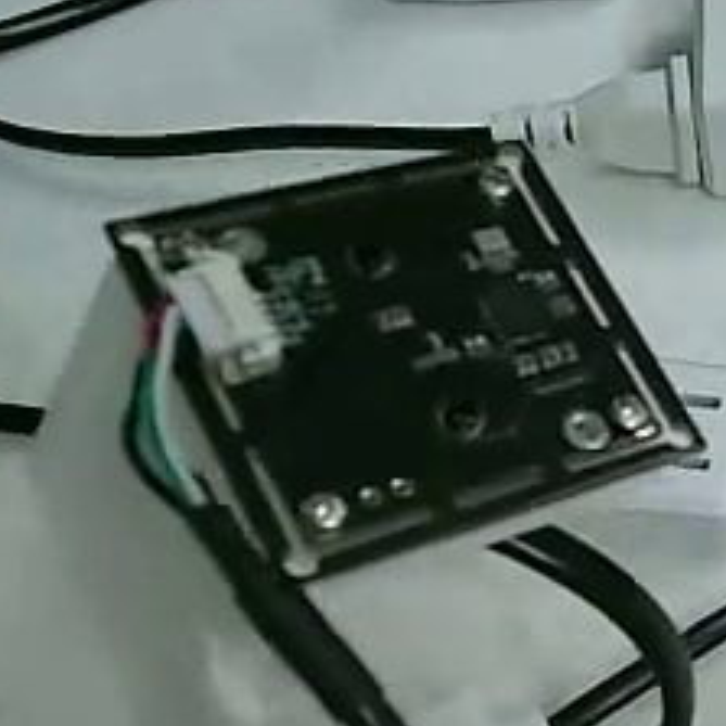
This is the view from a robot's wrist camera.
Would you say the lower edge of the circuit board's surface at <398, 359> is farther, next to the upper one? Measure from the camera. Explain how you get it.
Normal (right, down, forward): x=-0.03, y=-0.52, z=-0.85
Result: Nope.
